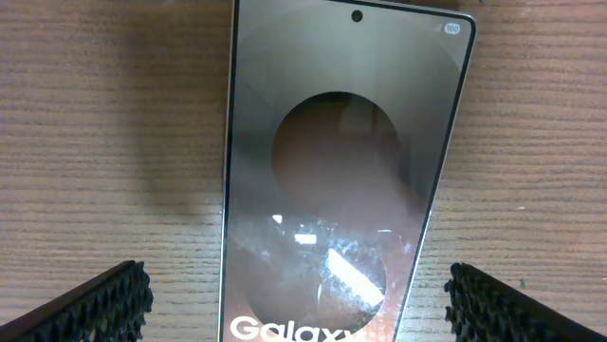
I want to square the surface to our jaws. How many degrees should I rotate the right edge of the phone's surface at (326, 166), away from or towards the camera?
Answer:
Turn it towards the camera by 2 deg
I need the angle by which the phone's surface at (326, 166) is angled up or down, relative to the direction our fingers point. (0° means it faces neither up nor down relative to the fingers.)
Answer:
Up by 9 deg
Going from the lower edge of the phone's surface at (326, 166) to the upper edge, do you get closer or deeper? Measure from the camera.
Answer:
Closer
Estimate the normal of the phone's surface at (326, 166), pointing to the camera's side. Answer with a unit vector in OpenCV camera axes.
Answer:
[0.03, 0.30, -0.95]
